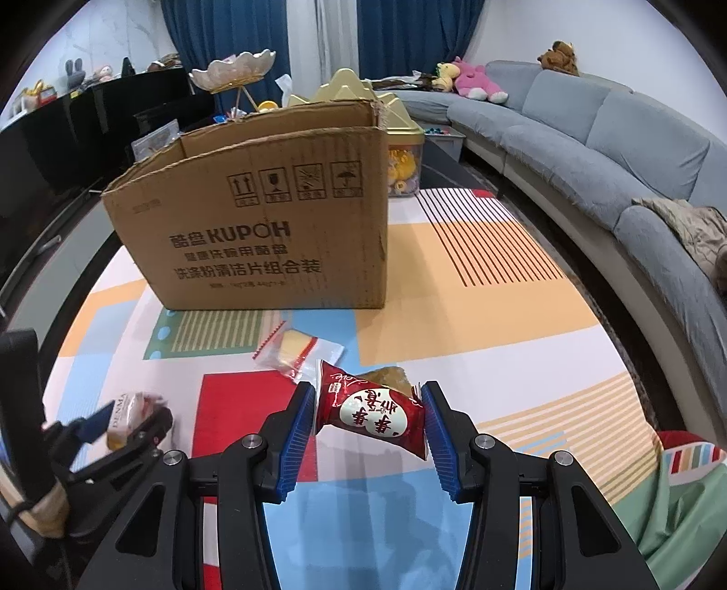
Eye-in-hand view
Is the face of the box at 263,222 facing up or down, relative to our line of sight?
down

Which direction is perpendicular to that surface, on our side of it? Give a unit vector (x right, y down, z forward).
[-0.03, 0.74, -0.67]

